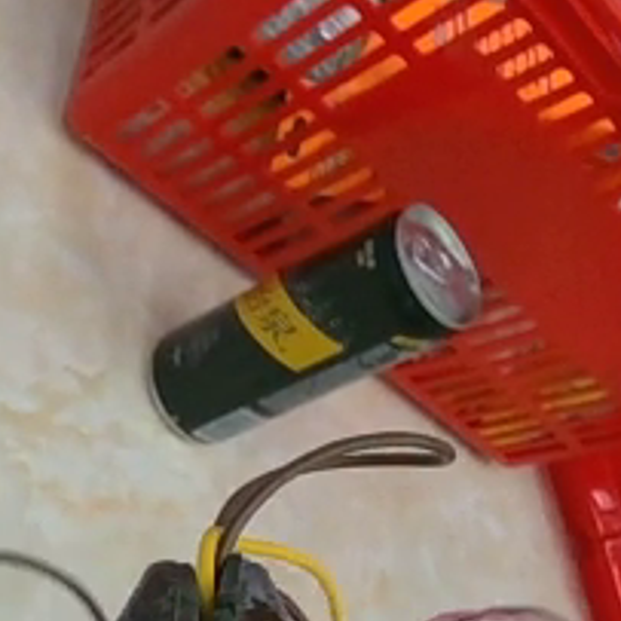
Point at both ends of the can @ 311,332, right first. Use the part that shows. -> 469,254 and 157,408
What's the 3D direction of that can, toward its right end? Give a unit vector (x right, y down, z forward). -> [0.77, -0.39, -0.50]
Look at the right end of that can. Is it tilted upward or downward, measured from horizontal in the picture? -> Up.
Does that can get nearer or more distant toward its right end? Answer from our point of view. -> Nearer.
